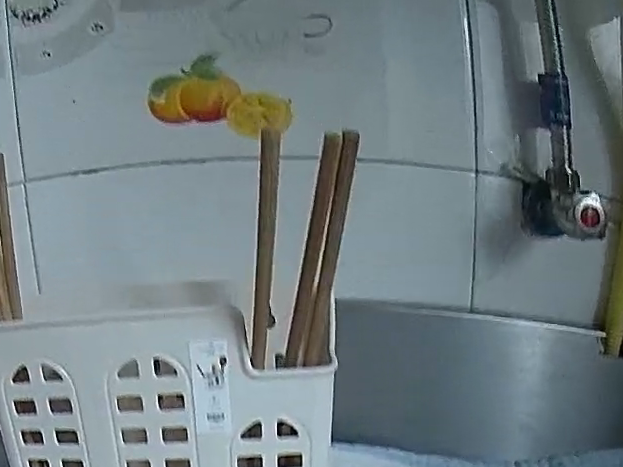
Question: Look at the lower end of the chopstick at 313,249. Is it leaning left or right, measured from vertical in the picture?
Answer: left

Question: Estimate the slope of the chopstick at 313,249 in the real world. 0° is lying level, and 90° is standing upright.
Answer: 62°

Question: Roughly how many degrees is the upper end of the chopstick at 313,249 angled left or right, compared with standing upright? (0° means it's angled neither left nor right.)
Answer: right by 10°

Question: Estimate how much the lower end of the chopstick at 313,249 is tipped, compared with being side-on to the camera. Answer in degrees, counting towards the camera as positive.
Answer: -35

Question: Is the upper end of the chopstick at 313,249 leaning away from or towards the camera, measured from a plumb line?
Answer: towards

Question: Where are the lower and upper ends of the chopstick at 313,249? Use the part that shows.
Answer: 290,367 and 333,132

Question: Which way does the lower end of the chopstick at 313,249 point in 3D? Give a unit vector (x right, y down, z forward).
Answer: (-0.16, 0.83, 0.53)

